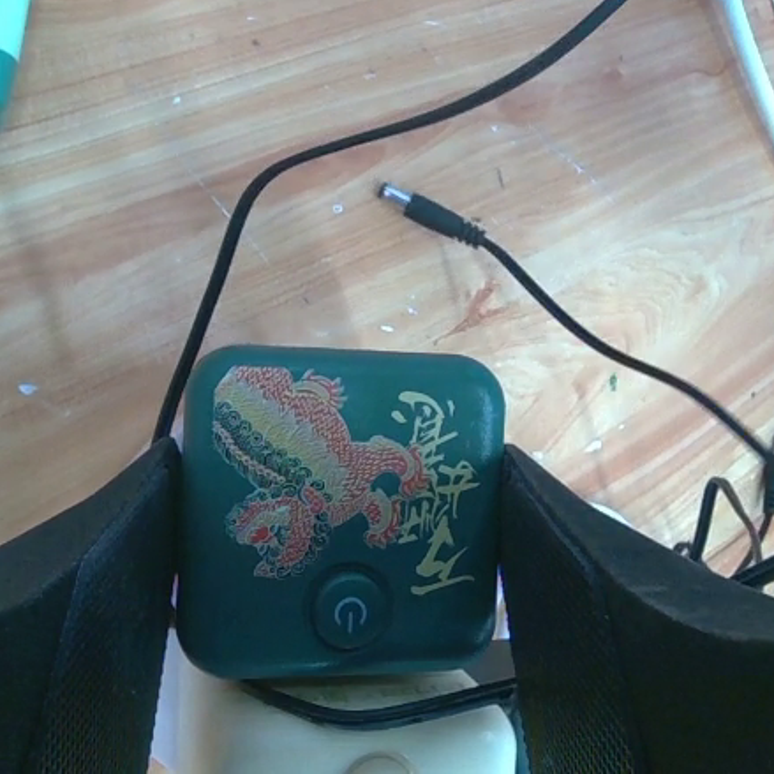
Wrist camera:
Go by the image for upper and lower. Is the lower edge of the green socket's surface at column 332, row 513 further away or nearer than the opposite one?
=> further away
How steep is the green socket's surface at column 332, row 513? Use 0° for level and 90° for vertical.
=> 16 degrees
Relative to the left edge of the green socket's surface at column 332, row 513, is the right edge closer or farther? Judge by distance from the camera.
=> farther
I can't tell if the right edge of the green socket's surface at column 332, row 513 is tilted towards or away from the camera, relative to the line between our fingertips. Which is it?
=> away from the camera
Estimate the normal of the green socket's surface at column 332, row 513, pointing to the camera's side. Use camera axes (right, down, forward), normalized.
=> [0.24, 0.08, -0.97]
